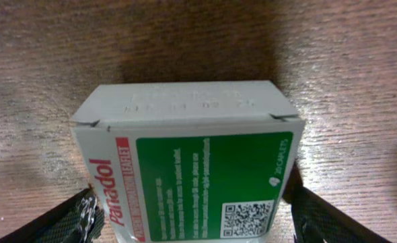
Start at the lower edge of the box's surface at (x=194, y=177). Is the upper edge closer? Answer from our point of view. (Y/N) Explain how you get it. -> Normal (right, down, forward): (0.06, 0.48, -0.87)
Result: Y
